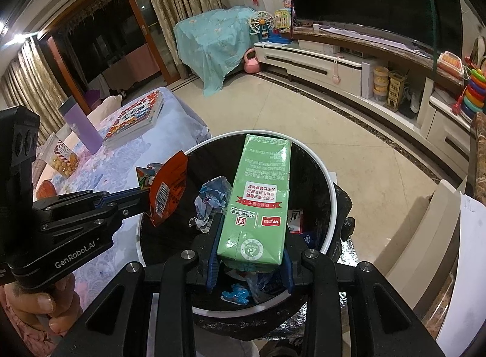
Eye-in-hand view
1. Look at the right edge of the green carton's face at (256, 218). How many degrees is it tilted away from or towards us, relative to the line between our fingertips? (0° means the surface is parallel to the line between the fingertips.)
4 degrees towards us
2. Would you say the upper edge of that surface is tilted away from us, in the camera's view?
yes
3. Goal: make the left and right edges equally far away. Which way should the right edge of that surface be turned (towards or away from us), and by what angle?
turn it 1 degree away from us
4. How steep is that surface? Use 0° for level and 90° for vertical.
13 degrees
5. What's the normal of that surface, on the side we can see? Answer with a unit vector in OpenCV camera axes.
(-0.08, -0.58, -0.81)
